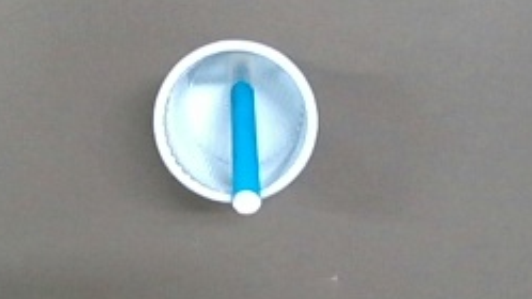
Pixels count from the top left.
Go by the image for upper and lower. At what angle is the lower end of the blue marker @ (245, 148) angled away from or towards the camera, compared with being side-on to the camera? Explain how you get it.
Ends: lower (248, 214); upper (241, 81)
Axis, upper to lower (right, down, forward): [0.06, 0.71, -0.70]
Result: 45 degrees towards
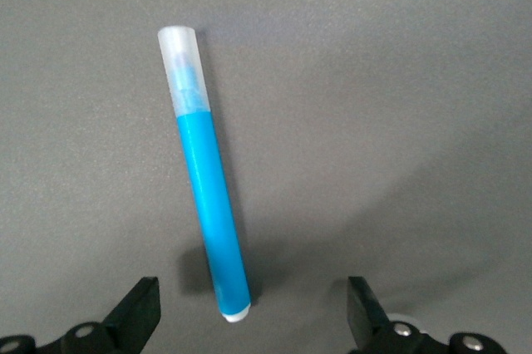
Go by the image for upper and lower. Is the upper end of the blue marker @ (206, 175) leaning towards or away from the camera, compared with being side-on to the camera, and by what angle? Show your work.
Ends: upper (175, 25); lower (237, 320)
Axis, lower to upper (right, down, forward): [-0.18, -0.97, -0.14]
Result: 7 degrees towards
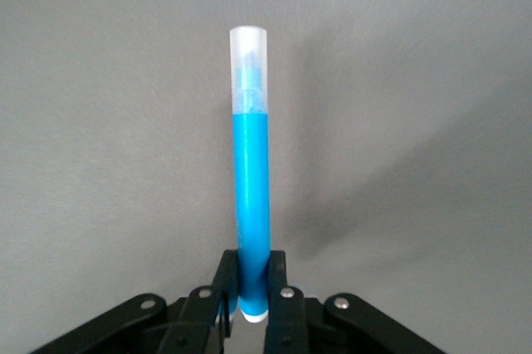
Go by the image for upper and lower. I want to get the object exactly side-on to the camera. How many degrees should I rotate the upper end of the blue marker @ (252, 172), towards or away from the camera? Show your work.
Ends: upper (247, 26); lower (257, 322)
Axis, lower to upper (right, down, forward): [-0.03, -0.99, -0.13]
Result: turn it 8 degrees away from the camera
